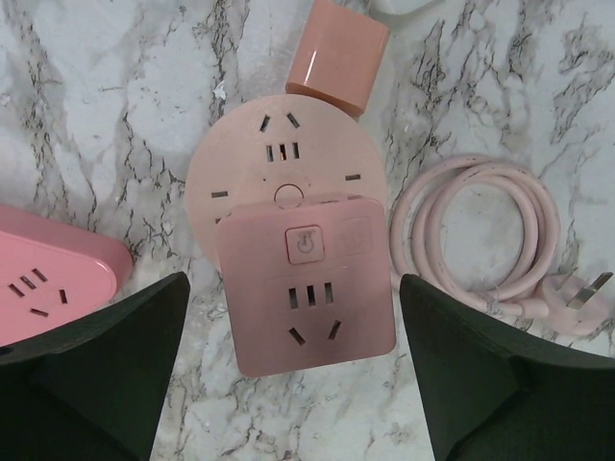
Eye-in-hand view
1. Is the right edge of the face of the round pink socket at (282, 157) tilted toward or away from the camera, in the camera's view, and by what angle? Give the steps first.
Normal (right, down, forward): [0.10, 0.13, -0.99]
Result: Away by 2 deg
